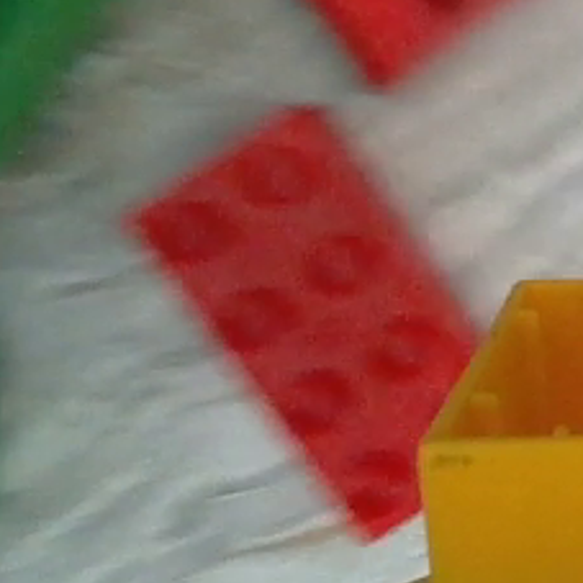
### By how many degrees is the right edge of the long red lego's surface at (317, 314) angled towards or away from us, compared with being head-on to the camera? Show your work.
Normal (right, down, forward): (-0.24, 0.15, -0.96)
Result: towards us by 13°

